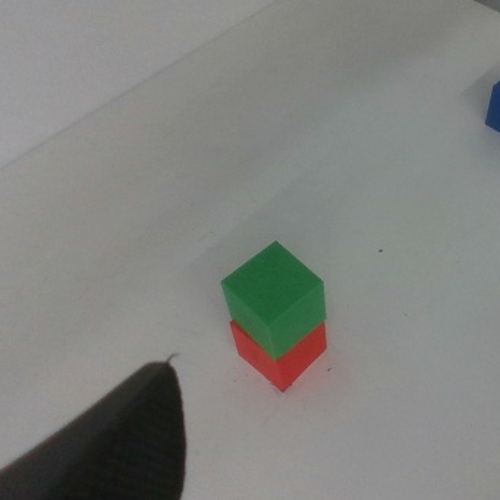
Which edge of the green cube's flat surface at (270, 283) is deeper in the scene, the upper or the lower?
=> Upper.
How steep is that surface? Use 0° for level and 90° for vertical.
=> 4°.
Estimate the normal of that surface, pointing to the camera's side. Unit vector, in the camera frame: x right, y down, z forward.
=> [-0.12, -0.53, -0.84]
